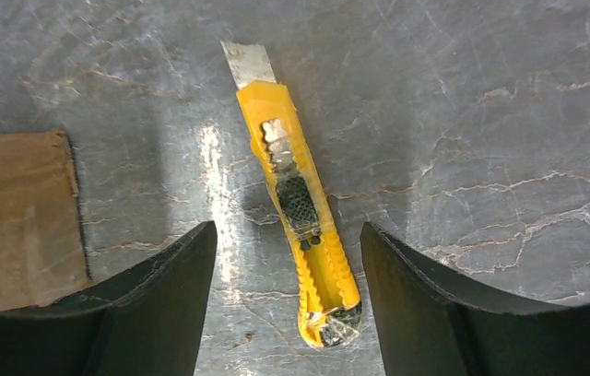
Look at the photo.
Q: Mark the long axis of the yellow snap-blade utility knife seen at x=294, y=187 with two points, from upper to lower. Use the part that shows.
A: x=243, y=35 and x=347, y=342
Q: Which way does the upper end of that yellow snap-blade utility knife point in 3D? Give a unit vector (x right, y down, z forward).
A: (-0.32, -0.93, -0.16)
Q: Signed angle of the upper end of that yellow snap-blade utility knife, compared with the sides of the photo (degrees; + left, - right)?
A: 19
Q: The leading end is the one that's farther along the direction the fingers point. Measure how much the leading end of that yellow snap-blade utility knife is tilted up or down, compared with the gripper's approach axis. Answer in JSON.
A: {"direction": "up", "degrees": 49}
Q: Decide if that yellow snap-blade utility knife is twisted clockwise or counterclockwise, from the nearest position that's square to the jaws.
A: Counterclockwise.
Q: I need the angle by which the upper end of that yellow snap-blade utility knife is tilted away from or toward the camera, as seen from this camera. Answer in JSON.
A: {"direction": "toward", "degrees": 11}
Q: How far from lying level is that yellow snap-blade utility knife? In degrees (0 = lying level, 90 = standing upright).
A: 0 degrees.
